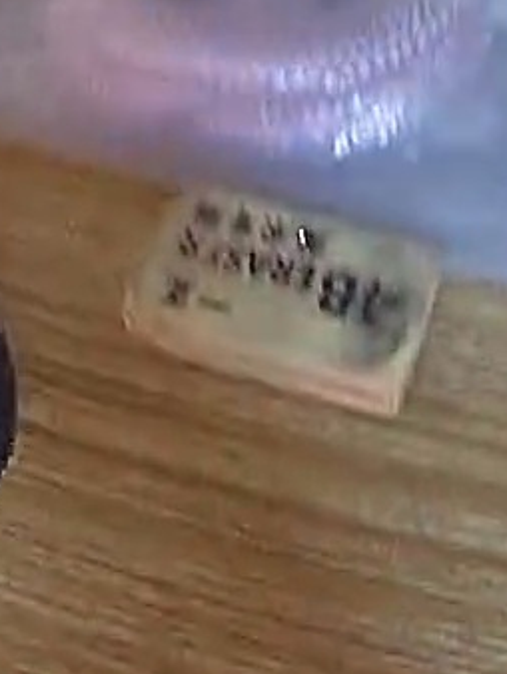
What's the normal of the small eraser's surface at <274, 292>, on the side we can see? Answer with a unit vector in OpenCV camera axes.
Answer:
(-0.08, -0.42, -0.91)
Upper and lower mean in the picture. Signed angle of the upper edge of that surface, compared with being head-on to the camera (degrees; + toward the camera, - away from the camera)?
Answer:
-27
